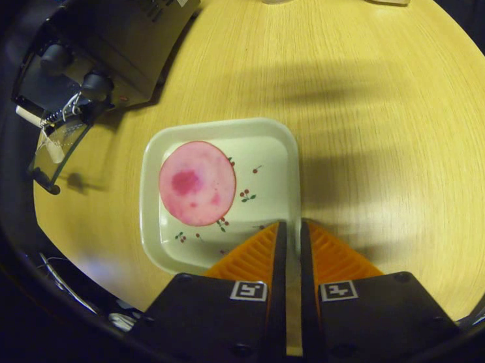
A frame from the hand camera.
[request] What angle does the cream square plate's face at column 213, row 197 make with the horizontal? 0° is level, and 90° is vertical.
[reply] 2 degrees
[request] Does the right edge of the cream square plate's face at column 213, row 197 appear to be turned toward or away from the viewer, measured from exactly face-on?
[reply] toward
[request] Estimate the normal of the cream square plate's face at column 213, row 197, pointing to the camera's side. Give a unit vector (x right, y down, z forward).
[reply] (-0.36, -0.09, -0.93)
